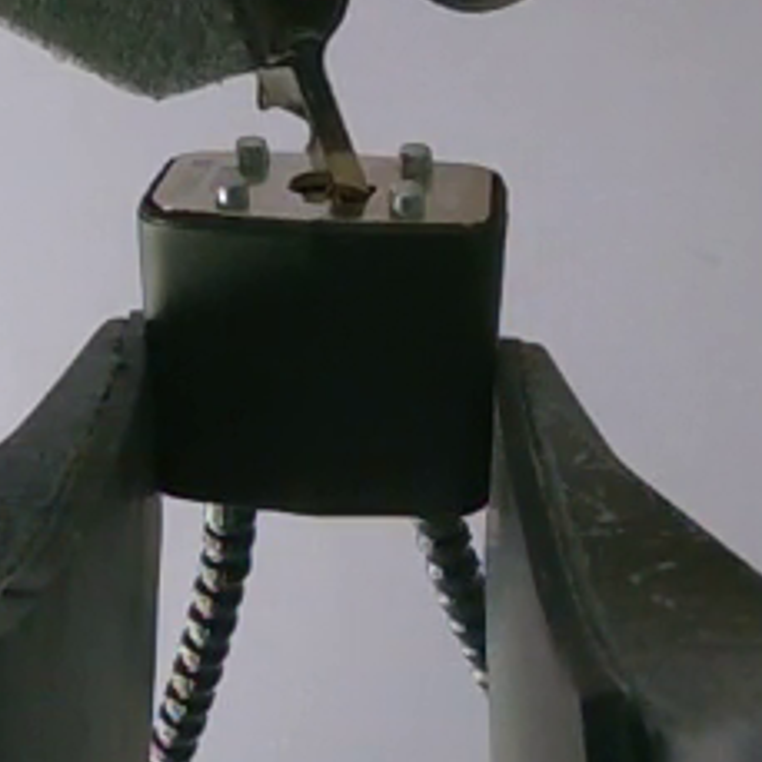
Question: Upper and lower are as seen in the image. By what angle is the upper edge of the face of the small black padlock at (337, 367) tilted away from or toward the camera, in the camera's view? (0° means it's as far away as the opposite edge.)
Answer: 26 degrees toward the camera

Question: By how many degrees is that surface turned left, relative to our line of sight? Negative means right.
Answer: 6

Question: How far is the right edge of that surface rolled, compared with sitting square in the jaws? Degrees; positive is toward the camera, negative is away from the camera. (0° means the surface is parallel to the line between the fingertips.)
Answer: 2

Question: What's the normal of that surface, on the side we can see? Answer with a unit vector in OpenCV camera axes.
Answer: (-0.06, 0.45, -0.89)

